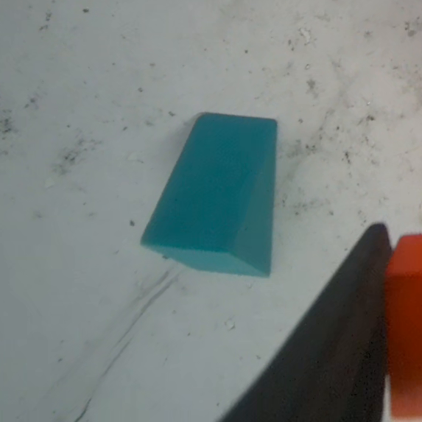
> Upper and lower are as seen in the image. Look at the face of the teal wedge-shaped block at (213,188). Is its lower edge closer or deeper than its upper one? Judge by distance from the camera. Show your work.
Normal (right, down, forward): (-0.40, -0.29, -0.87)
Result: closer
